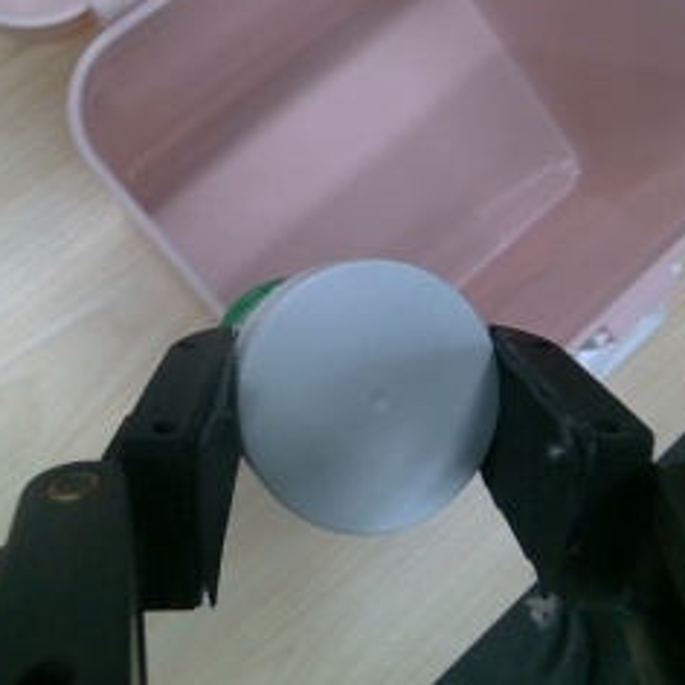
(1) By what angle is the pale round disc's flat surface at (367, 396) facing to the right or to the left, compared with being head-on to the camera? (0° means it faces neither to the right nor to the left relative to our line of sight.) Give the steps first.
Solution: Normal (right, down, forward): x=0.17, y=0.01, z=-0.99
Result: 12° to the right
